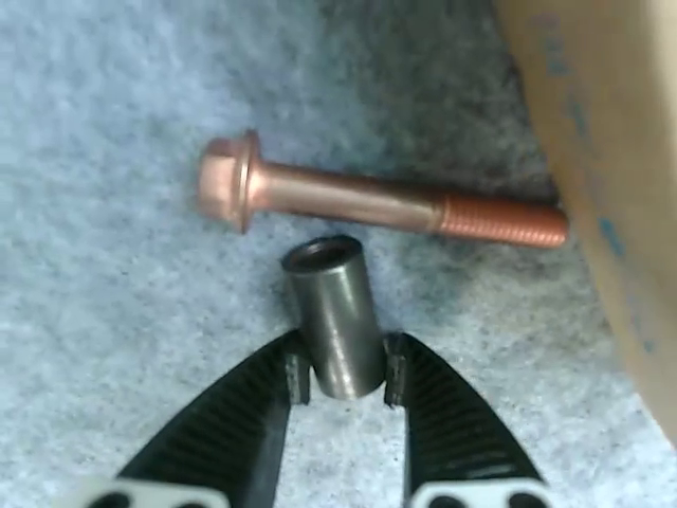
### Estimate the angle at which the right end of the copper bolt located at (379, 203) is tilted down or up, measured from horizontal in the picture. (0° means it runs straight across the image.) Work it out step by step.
Ends: right (569, 229); left (197, 177)
Result: down by 8°

